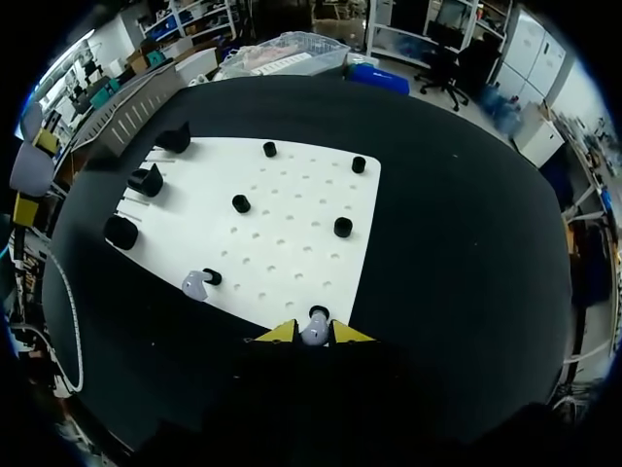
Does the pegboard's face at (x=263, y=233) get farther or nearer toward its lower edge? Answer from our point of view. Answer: Nearer.
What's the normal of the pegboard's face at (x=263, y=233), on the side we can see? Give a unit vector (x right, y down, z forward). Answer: (-0.05, -0.37, -0.93)
